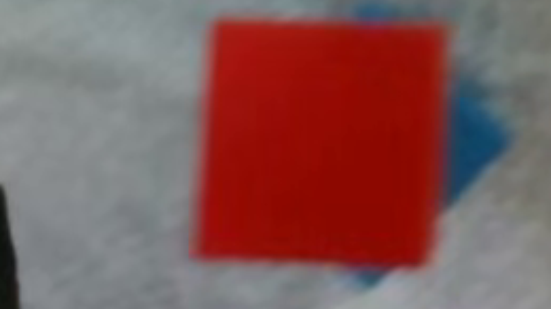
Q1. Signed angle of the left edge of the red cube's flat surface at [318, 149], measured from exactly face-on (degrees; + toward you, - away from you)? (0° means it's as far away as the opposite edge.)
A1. -4

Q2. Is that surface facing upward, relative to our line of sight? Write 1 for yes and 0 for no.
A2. 0

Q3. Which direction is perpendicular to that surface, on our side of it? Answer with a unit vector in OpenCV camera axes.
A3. [-0.11, 0.15, -0.98]

